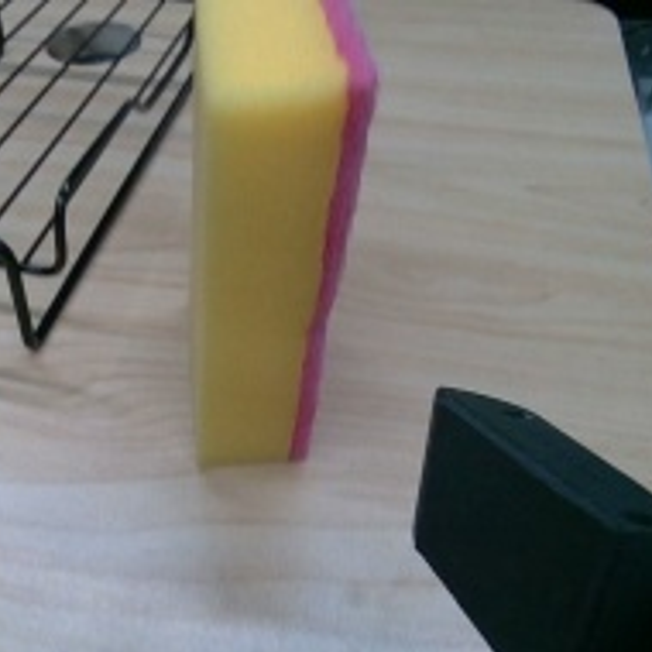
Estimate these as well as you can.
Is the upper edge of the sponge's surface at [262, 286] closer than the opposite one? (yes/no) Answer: Yes.
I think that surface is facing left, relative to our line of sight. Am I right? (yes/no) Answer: No.
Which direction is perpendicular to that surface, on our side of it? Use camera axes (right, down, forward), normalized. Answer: [0.19, 0.71, -0.68]
